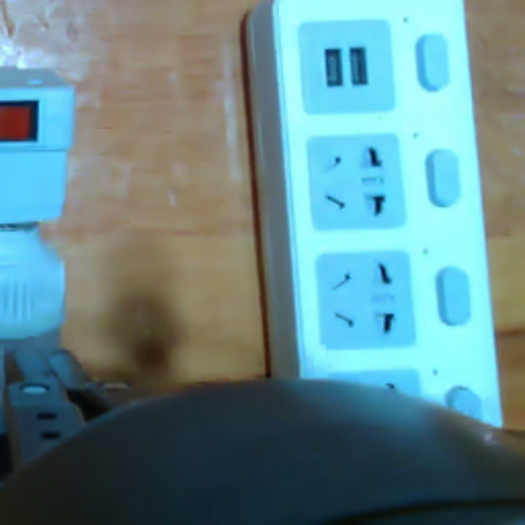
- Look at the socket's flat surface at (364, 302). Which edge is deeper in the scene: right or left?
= the right edge
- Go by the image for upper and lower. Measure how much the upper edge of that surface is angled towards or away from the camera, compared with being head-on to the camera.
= towards the camera by 4°
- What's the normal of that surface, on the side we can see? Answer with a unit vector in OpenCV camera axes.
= [0.34, 0.03, -0.94]
